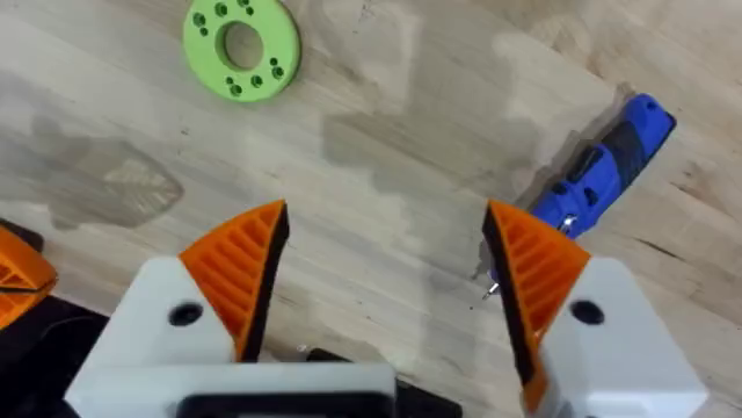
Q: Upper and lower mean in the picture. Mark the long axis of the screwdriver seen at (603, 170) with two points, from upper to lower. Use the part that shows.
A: (665, 105) and (549, 227)
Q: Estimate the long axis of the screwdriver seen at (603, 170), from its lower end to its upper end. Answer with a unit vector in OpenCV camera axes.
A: [0.58, -0.75, -0.31]
